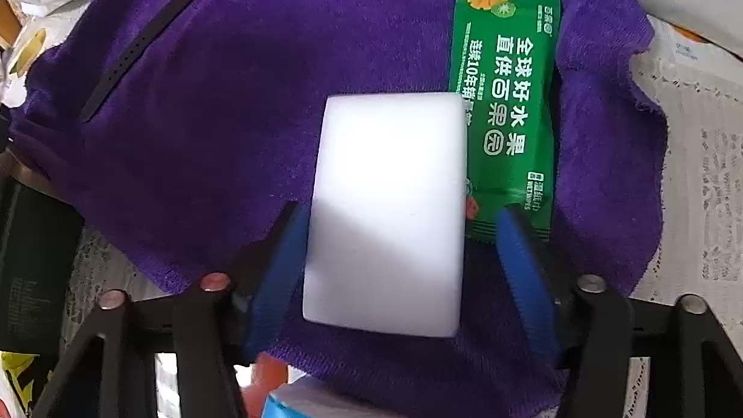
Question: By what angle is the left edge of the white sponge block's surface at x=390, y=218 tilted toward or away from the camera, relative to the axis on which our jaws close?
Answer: Away by 14 degrees.

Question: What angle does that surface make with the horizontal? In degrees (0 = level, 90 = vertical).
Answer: 9 degrees.

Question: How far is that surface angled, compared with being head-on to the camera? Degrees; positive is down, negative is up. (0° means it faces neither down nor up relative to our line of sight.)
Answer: -7

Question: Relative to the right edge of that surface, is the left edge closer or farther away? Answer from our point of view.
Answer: Farther away.

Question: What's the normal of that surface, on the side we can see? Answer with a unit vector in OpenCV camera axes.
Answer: [-0.32, -0.14, -0.94]

